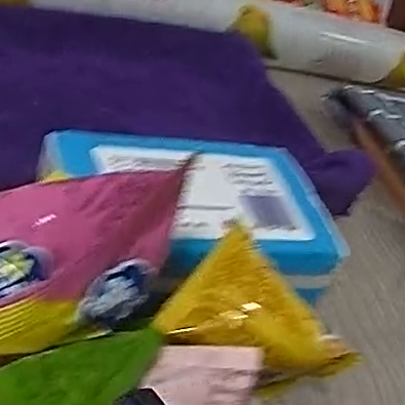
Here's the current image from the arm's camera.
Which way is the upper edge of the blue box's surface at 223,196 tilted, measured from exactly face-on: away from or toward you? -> away from me
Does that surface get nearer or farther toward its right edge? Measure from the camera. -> farther
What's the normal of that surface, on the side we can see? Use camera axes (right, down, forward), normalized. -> (0.36, -0.73, -0.58)
